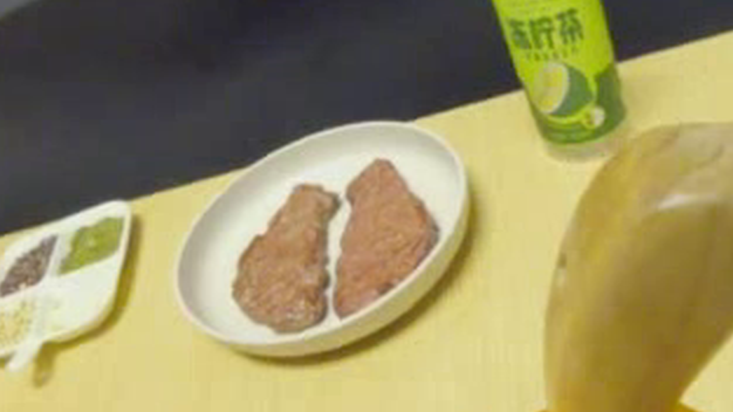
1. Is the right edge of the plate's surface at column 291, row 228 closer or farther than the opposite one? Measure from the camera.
Closer
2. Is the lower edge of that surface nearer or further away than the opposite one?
Nearer
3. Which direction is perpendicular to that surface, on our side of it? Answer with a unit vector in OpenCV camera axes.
[-0.44, -0.69, -0.58]
